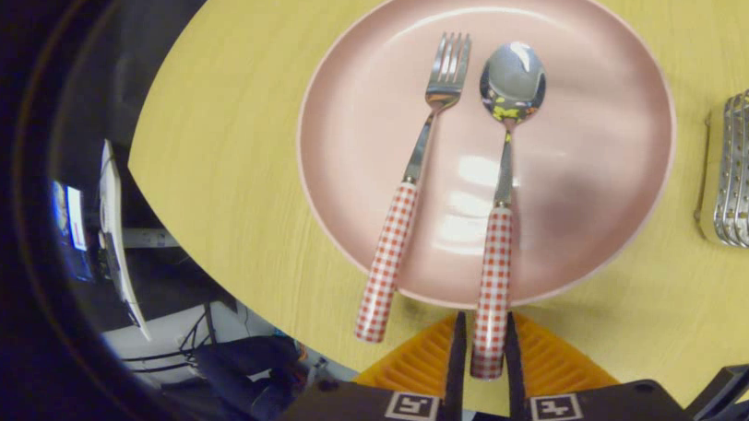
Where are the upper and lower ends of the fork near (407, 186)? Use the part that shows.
(467, 35) and (371, 342)
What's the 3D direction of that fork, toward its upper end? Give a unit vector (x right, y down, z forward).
x=0.27, y=-0.95, z=0.13
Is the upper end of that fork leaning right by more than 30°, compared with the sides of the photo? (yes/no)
No.
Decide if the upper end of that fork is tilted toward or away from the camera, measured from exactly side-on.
Away from the camera.
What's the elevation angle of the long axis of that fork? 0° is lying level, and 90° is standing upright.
12°.
